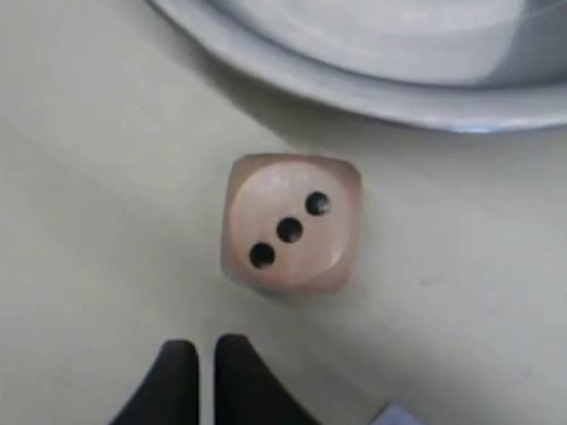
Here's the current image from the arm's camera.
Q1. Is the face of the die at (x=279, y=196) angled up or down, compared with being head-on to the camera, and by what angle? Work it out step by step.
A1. Normal (right, down, forward): x=-0.03, y=-0.07, z=-1.00
Result: Up by 6 degrees

